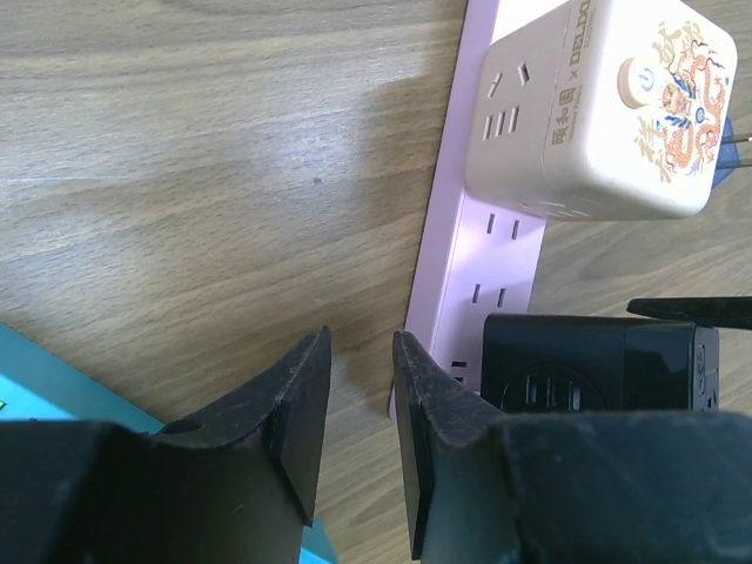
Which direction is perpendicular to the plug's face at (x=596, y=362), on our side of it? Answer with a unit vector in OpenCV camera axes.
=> x=-0.70, y=-0.18, z=-0.69
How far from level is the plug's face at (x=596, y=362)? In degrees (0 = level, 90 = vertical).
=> 71 degrees
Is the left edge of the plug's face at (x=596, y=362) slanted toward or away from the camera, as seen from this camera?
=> away from the camera
